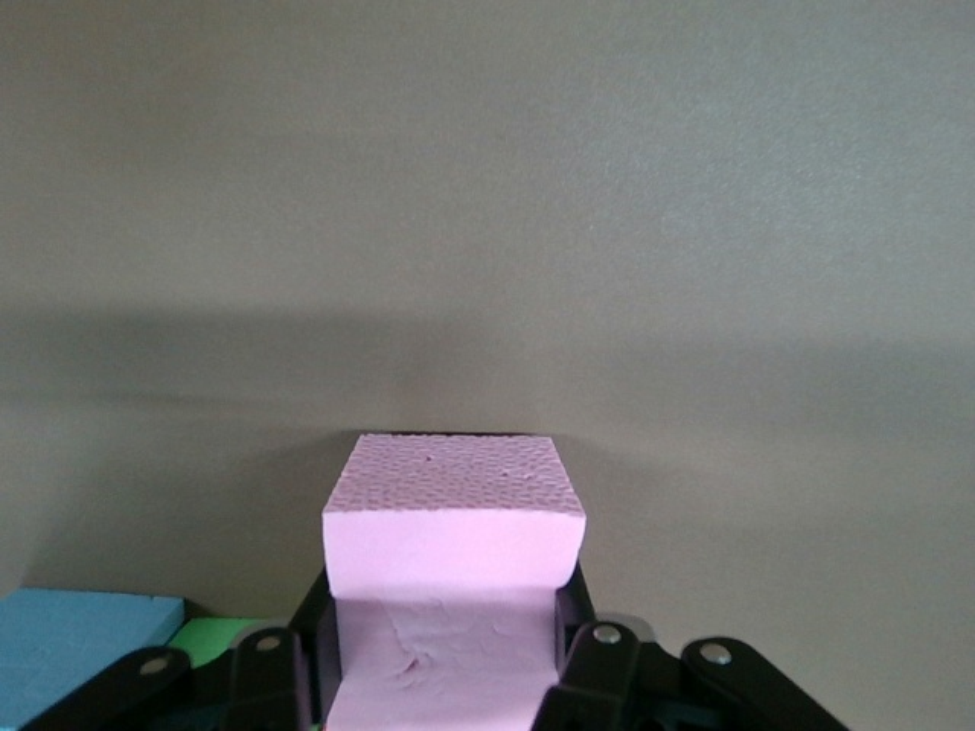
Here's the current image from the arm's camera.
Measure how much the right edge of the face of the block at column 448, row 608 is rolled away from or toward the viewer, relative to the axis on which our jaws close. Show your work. Normal (right, down, forward): [0.04, 0.17, -0.98]
Line between the fingertips: [1.00, -0.01, 0.00]
Result: Away from the viewer by 2°.
